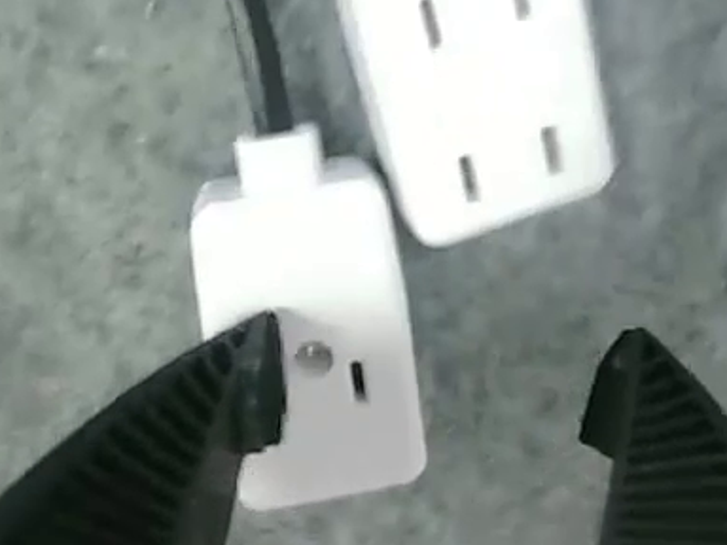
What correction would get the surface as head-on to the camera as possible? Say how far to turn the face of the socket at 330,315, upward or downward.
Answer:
Turn it 19° up.
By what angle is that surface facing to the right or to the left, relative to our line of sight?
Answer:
5° right.
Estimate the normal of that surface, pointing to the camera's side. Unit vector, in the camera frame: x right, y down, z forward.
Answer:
x=0.11, y=0.28, z=-0.95
